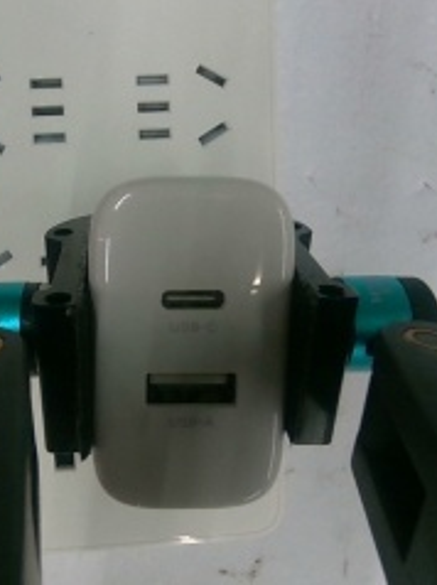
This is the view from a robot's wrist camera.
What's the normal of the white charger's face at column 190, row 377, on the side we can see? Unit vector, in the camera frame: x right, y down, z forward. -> (0.15, 0.18, -0.97)
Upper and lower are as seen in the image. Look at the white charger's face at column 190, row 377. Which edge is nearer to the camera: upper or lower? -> Upper
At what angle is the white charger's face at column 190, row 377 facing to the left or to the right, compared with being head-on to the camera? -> 6° right
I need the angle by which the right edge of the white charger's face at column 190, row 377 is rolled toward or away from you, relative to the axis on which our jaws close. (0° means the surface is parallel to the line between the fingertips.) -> 1° toward
